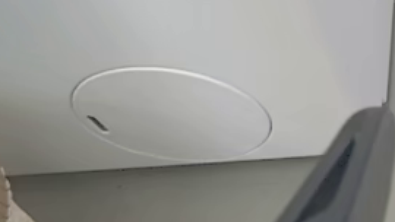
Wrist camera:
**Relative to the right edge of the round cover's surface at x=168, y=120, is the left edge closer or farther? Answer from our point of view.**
Farther

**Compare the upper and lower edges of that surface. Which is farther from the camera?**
Lower

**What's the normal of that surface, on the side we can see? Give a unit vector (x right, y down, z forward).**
[-0.18, 0.86, -0.47]

